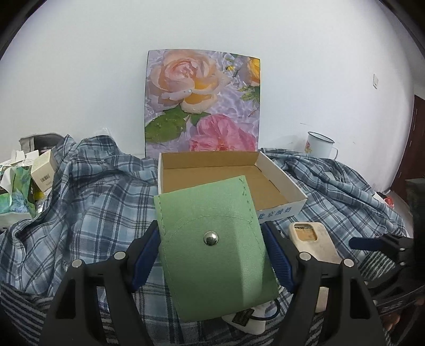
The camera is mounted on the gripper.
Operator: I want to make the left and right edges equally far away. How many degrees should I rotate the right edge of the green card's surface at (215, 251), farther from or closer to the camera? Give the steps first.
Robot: Normal (right, down, forward): x=-0.02, y=-0.36, z=-0.93
Result: 0 degrees
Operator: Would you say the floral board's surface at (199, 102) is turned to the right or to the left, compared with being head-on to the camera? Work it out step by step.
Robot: Normal (right, down, forward): x=0.23, y=0.36, z=-0.90
Result: right
